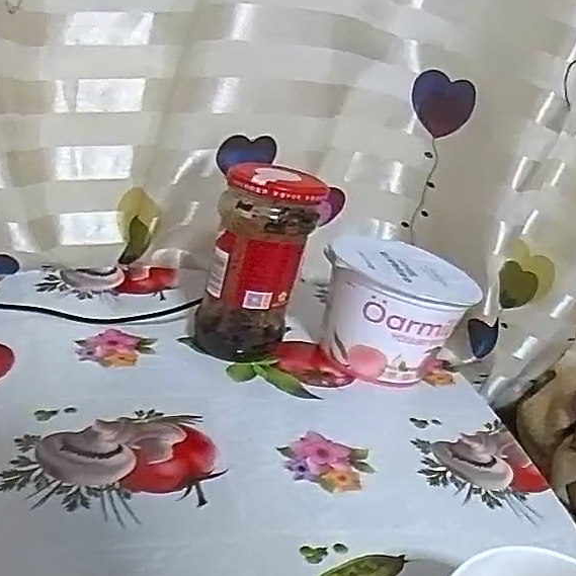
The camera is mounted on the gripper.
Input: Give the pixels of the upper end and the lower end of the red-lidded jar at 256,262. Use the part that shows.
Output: 283,166 and 233,360
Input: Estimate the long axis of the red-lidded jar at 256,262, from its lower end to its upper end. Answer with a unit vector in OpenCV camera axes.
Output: [0.23, -0.90, -0.38]
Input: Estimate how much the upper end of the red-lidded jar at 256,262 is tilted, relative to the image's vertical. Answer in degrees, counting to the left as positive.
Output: -15
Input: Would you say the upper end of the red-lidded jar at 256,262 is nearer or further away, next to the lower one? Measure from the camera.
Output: nearer
